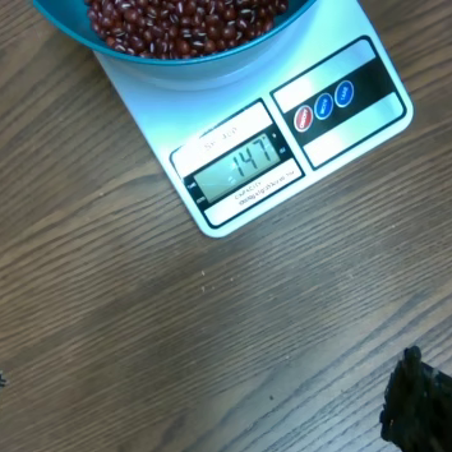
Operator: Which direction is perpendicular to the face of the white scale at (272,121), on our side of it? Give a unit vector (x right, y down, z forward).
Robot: x=0.06, y=0.13, z=-0.99
